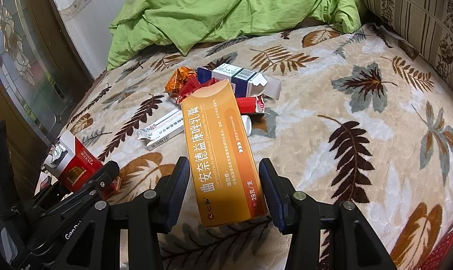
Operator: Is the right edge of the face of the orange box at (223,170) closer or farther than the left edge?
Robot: closer
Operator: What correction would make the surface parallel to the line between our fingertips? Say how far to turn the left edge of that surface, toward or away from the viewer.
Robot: turn it toward the viewer by 17°
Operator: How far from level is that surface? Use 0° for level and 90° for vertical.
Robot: 22°
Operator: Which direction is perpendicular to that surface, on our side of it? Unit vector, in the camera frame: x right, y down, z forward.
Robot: x=-0.27, y=-0.30, z=-0.91
